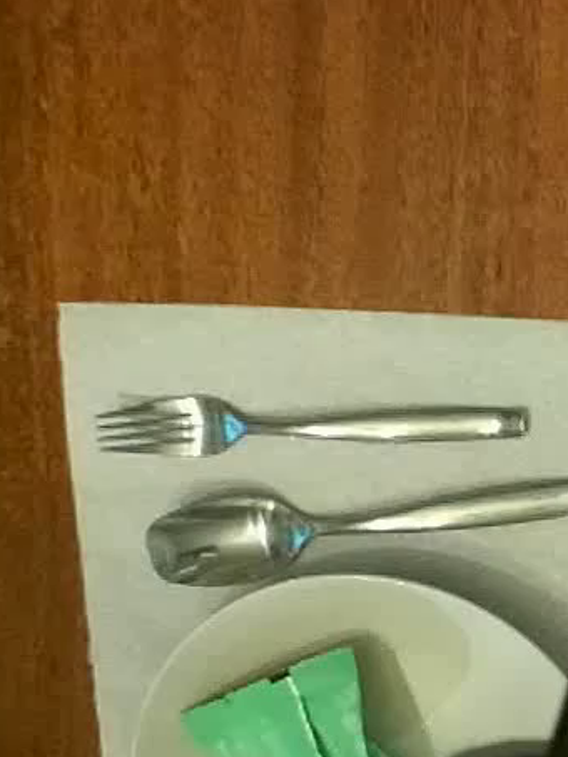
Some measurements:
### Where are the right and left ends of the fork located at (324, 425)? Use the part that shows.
(528, 425) and (97, 426)

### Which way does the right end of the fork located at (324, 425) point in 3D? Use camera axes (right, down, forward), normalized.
[0.91, -0.03, -0.41]

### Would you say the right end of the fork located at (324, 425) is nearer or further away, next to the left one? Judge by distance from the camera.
Nearer.

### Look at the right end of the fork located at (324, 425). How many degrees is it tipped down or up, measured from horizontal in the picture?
0°.

